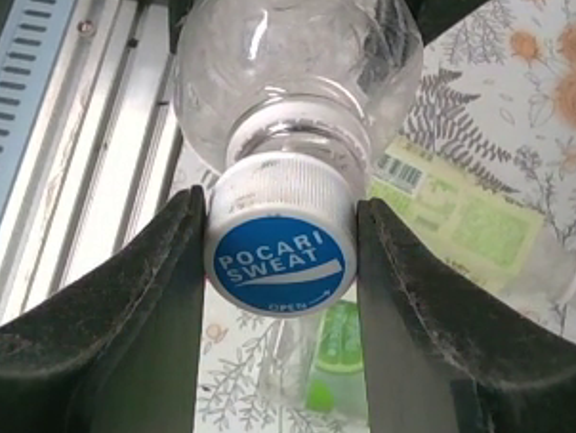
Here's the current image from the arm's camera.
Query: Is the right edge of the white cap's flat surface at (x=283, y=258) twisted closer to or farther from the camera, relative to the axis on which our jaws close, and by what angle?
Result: 0°.
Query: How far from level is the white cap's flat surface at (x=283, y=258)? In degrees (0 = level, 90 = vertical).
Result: 52°.
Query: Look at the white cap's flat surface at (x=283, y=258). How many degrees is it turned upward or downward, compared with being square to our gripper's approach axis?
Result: Up by 22°.
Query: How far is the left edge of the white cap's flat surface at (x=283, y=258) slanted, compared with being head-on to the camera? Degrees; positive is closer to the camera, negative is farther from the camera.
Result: -1
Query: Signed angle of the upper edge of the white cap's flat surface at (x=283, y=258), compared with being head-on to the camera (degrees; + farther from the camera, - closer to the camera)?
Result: -39
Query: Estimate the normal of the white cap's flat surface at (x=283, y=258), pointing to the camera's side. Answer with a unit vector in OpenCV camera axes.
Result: x=-0.02, y=0.58, z=-0.81
